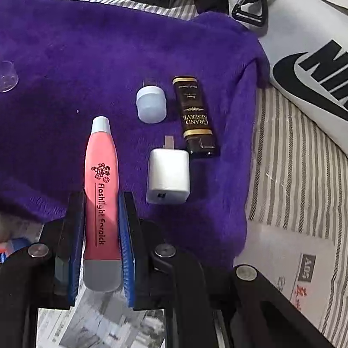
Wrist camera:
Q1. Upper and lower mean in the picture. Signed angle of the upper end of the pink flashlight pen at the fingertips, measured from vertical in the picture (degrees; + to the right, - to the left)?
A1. -1

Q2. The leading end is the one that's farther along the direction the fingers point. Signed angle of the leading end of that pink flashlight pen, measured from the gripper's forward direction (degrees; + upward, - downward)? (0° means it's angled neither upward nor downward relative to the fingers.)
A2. 45

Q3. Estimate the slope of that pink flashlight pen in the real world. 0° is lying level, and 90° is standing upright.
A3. 4°.

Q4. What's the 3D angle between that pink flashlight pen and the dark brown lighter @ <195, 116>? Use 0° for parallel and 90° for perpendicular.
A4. 4°.

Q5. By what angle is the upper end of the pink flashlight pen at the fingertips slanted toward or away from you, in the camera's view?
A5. Away by 16°.

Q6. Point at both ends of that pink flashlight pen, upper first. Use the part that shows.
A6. <99, 115> and <103, 291>

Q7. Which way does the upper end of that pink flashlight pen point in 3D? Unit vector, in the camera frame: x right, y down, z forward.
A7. [-0.14, -0.93, 0.34]

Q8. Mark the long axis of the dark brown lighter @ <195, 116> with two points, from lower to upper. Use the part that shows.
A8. <203, 159> and <184, 74>

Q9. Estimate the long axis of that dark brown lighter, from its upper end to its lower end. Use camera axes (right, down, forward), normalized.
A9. [0.11, 0.91, -0.41]

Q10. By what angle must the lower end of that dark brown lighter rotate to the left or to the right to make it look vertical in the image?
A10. Turn it left by 13°.

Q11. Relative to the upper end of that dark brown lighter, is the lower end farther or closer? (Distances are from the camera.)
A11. Closer.

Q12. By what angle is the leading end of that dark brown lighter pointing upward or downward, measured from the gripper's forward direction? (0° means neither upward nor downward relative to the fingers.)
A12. Up by 41°.

